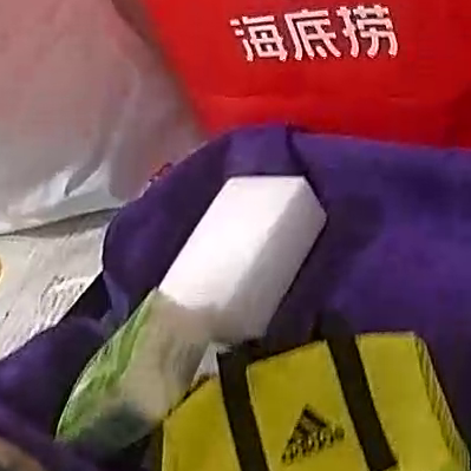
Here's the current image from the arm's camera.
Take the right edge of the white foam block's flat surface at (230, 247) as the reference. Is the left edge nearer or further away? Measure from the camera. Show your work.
Normal (right, down, forward): (-0.46, -0.65, -0.61)
Result: further away
